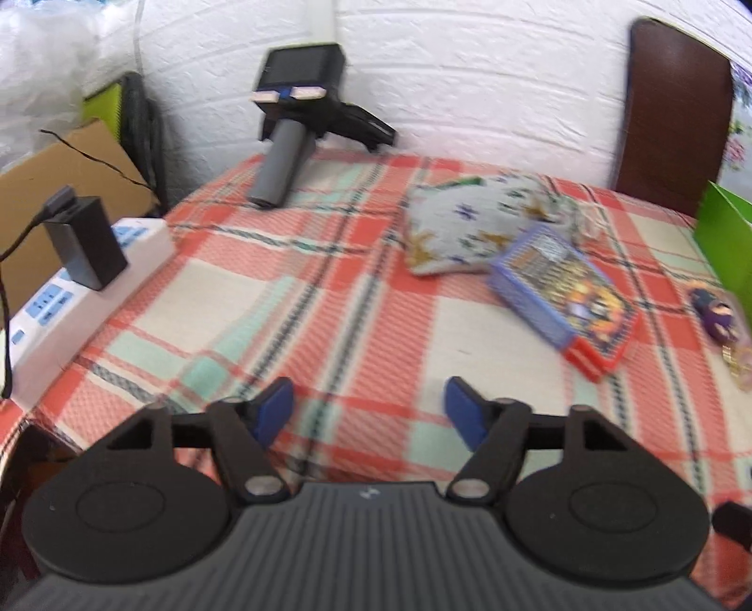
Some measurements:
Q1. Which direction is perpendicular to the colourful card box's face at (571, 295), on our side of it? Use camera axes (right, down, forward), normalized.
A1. x=0.01, y=-0.56, z=-0.83

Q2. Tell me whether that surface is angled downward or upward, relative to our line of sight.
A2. up

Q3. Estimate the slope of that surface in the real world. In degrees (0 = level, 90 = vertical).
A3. 13 degrees

